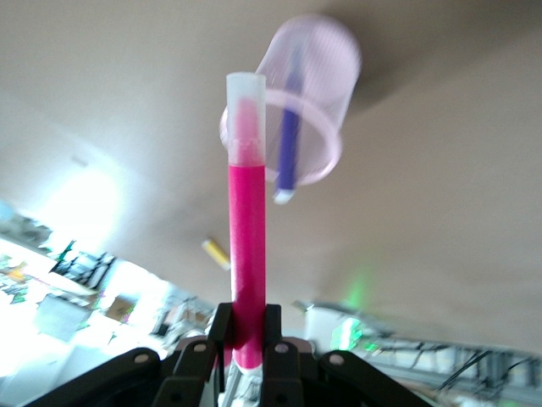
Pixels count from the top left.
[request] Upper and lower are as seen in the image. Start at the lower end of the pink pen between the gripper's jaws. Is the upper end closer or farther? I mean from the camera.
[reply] Closer.
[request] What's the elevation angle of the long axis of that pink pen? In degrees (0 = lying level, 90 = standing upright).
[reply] 44 degrees.
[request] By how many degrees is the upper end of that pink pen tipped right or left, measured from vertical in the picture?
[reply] 0 degrees.
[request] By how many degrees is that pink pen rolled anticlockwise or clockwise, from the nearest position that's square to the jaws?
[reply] 1 degree clockwise.
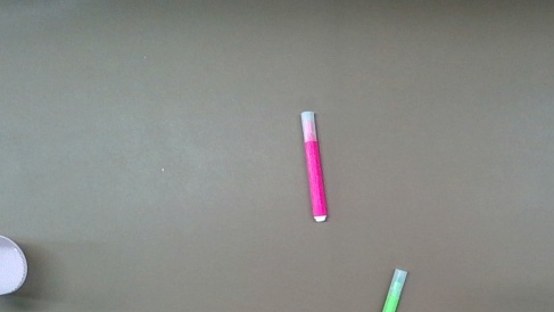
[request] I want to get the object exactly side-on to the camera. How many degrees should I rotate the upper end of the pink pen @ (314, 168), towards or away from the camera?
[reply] Turn it 6 degrees towards the camera.
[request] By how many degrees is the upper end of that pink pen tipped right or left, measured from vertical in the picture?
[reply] 7 degrees left.
